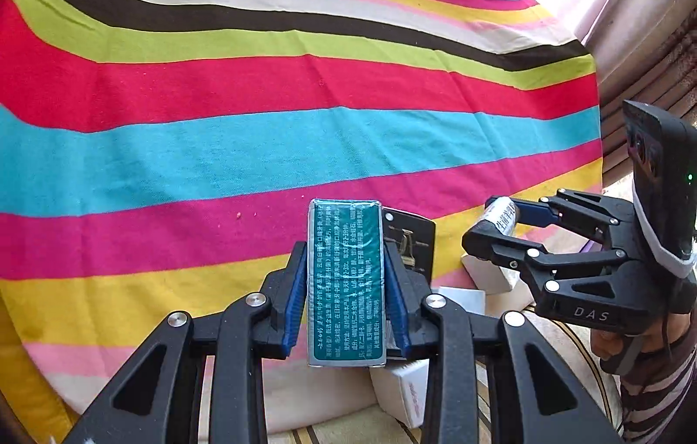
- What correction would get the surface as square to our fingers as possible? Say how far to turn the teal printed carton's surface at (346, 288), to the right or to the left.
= turn it 3 degrees to the left
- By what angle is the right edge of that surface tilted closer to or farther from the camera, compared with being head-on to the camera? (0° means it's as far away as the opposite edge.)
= 4 degrees farther from the camera
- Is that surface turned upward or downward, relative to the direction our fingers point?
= upward
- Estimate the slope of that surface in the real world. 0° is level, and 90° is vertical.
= 16 degrees
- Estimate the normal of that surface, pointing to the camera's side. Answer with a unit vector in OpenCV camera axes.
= x=0.08, y=-0.27, z=-0.96
